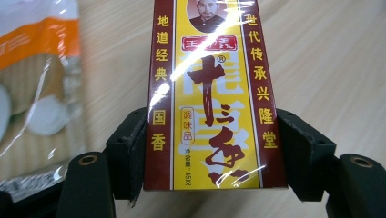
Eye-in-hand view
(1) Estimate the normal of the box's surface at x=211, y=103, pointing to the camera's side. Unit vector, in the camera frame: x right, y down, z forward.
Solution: [-0.01, -0.36, -0.93]
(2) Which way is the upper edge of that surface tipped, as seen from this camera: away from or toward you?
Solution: away
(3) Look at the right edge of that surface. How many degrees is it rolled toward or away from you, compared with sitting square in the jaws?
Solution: toward by 1°
